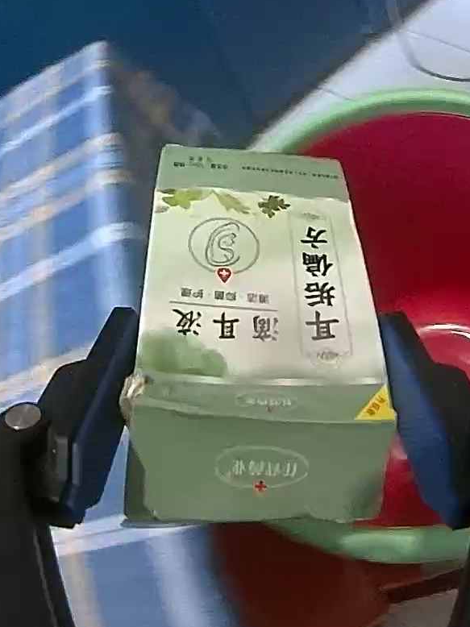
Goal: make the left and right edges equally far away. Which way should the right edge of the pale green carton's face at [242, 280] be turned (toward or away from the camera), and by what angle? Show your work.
Normal (right, down, forward): (0.09, -0.52, -0.85)
Result: Turn it 7 degrees toward the camera.
